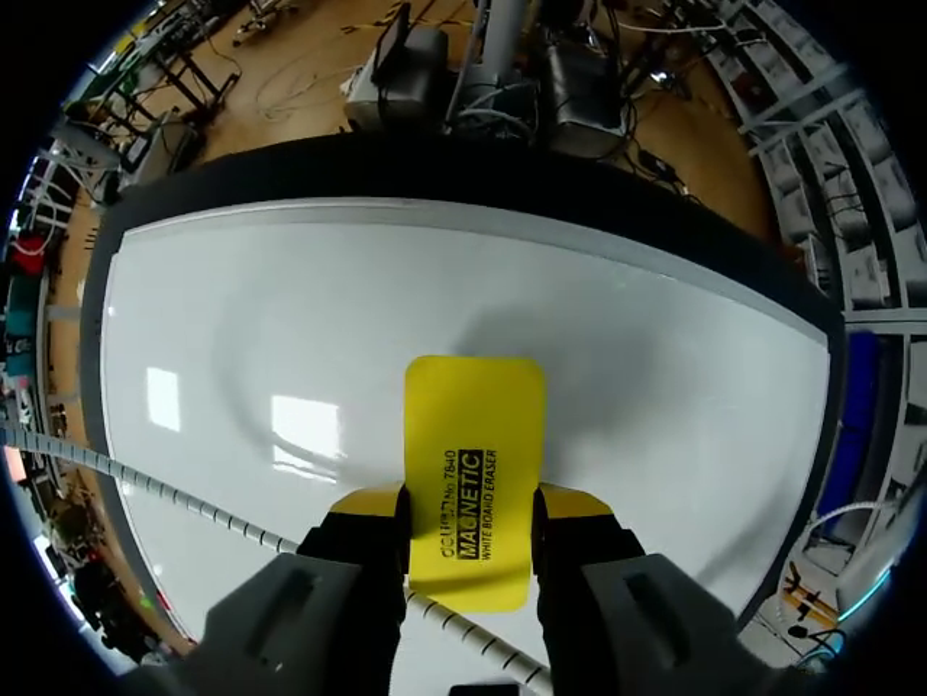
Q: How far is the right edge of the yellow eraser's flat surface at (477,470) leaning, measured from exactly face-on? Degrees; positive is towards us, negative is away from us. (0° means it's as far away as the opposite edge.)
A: -3
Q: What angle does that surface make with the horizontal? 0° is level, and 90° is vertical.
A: 8°
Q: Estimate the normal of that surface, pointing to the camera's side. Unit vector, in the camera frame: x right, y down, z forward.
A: x=0.01, y=-0.13, z=-0.99
